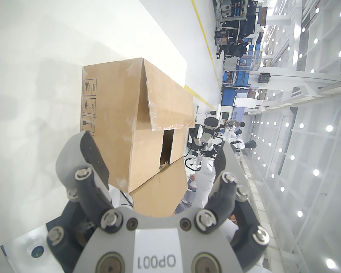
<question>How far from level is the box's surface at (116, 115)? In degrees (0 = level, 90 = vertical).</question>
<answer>90 deg</answer>
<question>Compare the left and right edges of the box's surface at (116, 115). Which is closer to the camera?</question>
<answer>Right</answer>
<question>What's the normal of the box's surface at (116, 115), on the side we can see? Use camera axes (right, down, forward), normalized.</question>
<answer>(-0.41, 0.08, -0.91)</answer>
